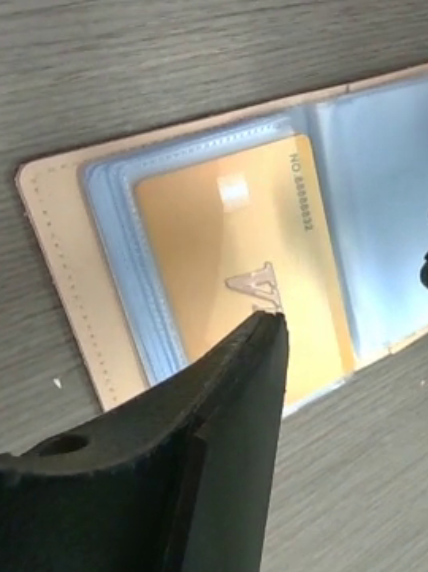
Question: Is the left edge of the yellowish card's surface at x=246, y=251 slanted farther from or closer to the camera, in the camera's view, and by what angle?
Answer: Closer to the camera by 28°.

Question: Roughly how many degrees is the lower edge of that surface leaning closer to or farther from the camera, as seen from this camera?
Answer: Farther from the camera by 11°.

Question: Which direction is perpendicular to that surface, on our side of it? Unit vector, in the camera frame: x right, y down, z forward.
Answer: [0.42, 0.22, -0.88]

